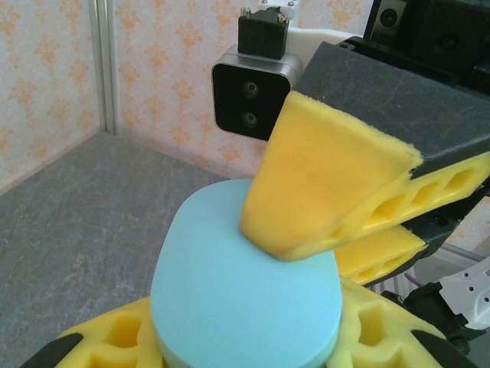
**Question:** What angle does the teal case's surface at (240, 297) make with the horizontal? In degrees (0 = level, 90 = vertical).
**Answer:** 9 degrees

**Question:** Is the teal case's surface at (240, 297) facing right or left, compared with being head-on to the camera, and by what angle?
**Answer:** Right by 3 degrees

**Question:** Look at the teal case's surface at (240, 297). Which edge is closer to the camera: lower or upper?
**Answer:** Lower

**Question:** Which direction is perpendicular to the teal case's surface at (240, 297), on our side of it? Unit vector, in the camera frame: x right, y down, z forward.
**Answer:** (0.06, -0.74, -0.67)

